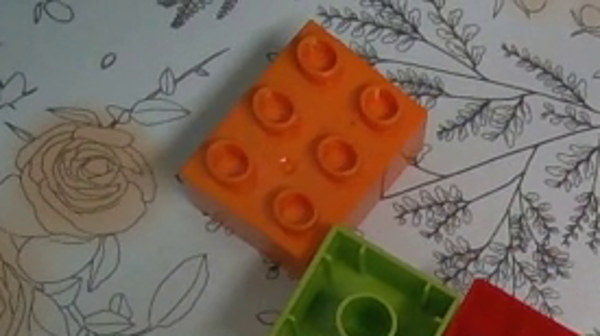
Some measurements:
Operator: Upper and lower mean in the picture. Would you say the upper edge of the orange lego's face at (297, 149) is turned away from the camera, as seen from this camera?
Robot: yes
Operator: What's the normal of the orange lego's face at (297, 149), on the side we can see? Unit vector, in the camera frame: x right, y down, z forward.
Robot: [-0.03, -0.37, -0.93]
